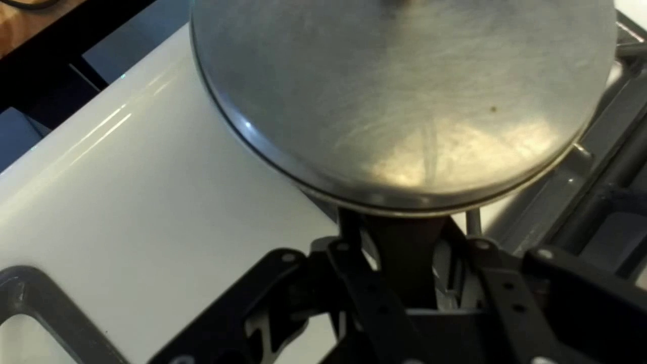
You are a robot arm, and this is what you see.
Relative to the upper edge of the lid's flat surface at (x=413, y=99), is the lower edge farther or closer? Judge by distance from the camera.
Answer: closer
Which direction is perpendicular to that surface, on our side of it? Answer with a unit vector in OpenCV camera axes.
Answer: [0.03, -0.12, -0.99]
